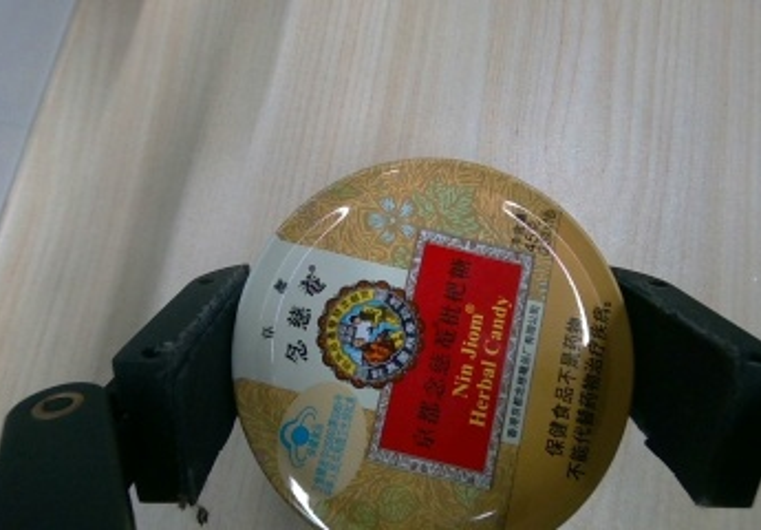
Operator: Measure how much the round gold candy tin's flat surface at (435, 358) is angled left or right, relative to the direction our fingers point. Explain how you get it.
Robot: Normal (right, down, forward): (-0.02, -0.11, -0.99)
Fingers: (0.00, -0.30, 0.95)
Result: 1 degree left
